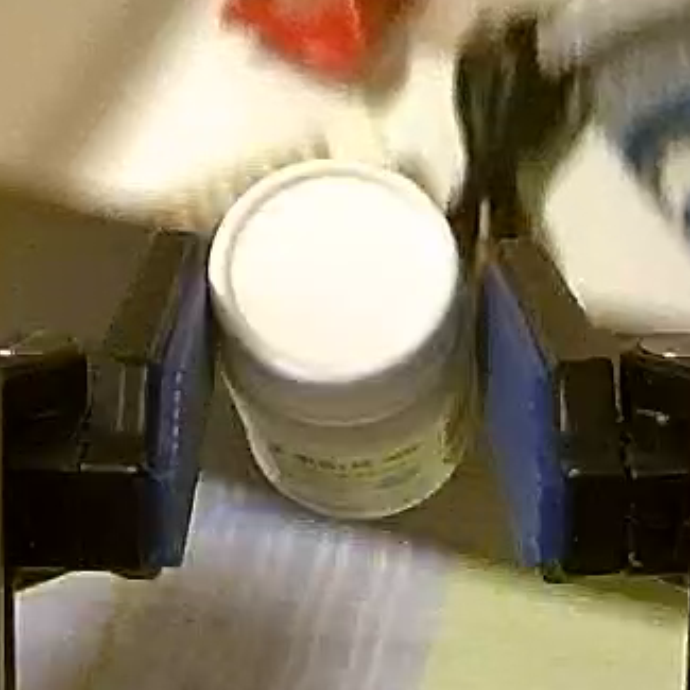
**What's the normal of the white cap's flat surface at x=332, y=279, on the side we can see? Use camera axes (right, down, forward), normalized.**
(-0.11, -0.37, -0.92)

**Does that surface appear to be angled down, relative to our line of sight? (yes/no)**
no

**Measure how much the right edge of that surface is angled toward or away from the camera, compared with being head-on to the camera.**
7 deg toward

